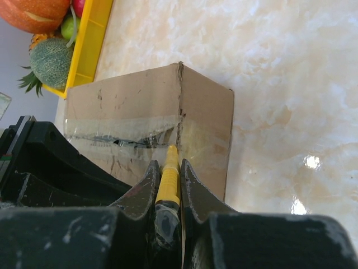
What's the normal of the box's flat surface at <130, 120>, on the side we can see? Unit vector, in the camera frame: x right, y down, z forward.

x=-0.62, y=-0.07, z=-0.78

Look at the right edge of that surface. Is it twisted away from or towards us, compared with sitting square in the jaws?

Towards.

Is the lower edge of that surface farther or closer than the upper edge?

Closer.

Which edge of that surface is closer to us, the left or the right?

Right.

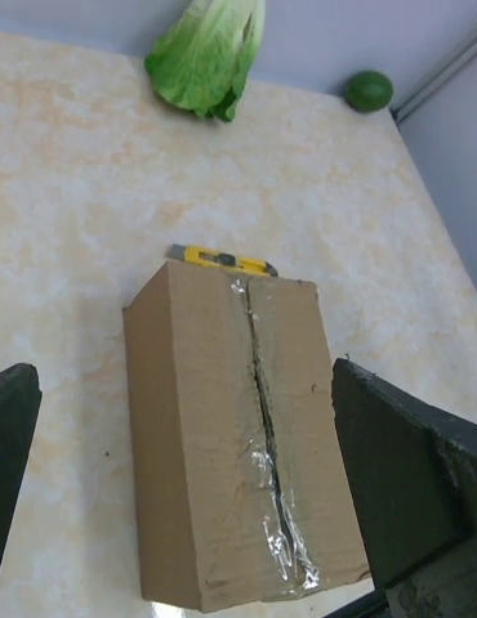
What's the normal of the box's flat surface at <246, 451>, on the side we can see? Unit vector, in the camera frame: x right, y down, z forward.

x=0.52, y=-0.40, z=-0.76

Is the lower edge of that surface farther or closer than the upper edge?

Closer.

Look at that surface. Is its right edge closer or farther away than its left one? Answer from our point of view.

Farther away.

